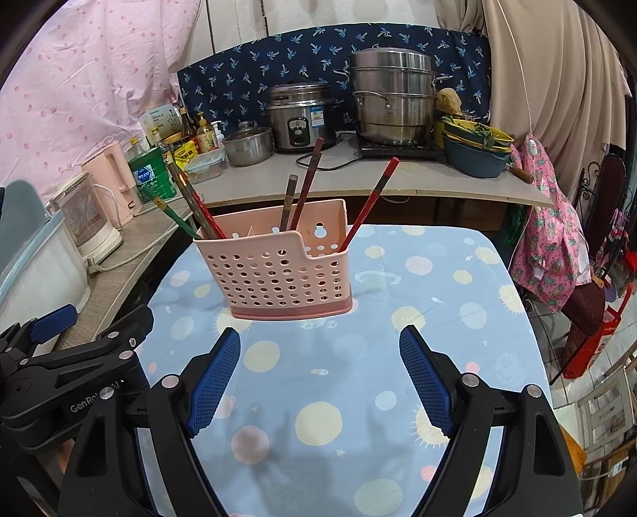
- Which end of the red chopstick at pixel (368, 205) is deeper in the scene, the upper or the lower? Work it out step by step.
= Ends: lower (339, 253); upper (397, 157)
Axis, upper to lower (right, down, forward): (-0.38, 0.69, 0.61)
Result: the lower end
